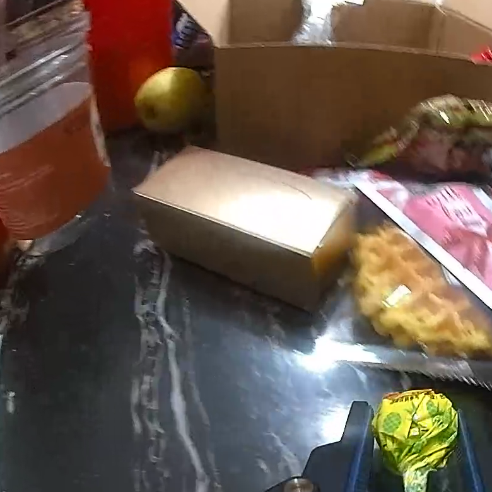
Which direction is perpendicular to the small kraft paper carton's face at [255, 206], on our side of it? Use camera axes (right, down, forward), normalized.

(-0.12, -0.69, -0.71)

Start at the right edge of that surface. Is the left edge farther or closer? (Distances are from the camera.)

farther

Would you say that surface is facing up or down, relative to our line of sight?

up

